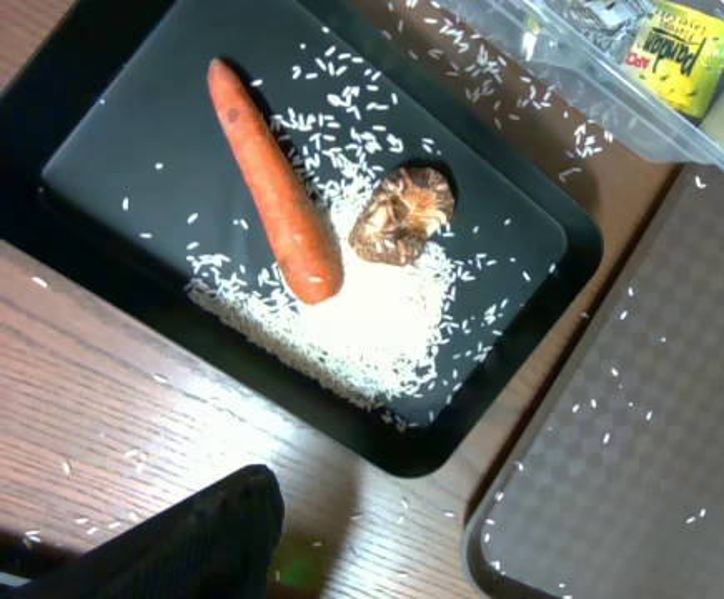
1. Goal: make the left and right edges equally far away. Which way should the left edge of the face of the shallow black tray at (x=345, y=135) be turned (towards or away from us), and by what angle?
turn it 6 degrees towards us
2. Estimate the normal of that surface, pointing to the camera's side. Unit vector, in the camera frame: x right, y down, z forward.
(-0.09, 0.16, -0.98)
